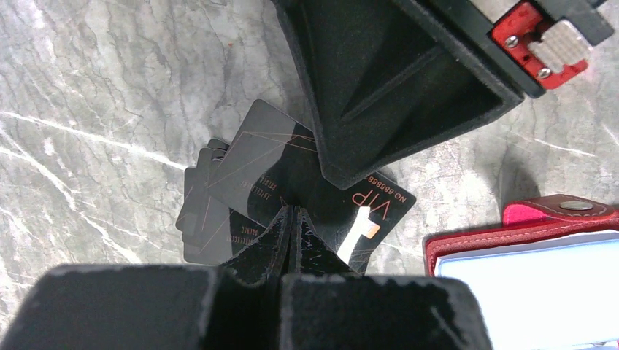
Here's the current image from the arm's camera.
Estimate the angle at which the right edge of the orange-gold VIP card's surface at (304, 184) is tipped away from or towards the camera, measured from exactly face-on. 2° towards
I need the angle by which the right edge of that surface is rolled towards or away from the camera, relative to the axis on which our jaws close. 1° towards
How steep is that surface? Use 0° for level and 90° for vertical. 1°
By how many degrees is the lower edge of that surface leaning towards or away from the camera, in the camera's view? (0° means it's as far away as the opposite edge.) 16° away
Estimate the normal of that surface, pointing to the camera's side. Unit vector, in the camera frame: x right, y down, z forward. (-0.01, 0.24, -0.97)
